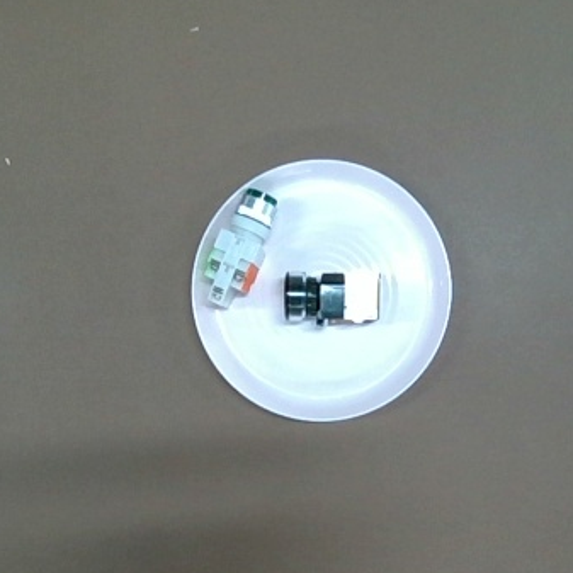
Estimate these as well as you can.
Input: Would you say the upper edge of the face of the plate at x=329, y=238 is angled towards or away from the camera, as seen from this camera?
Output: Away from the camera.
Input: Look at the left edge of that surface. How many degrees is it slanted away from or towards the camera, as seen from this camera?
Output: 1° away from the camera.
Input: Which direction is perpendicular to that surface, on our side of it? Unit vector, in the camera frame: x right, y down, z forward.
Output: x=-0.09, y=-0.08, z=-0.99
